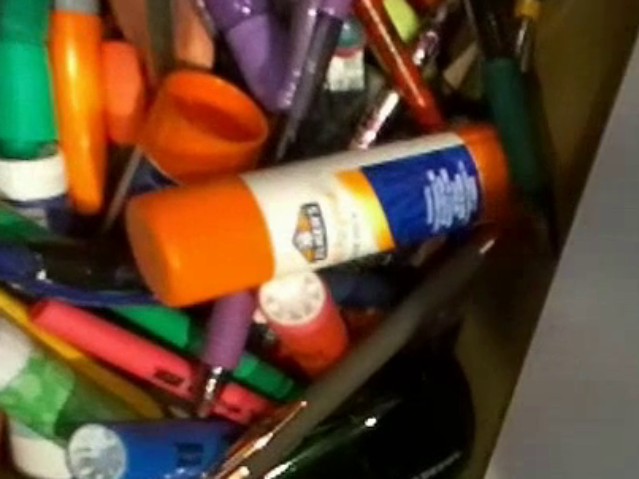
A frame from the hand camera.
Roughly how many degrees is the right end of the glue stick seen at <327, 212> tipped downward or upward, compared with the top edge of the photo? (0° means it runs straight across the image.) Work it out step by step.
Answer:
Ends: right <506, 165>; left <137, 263>
Result: 15° up.
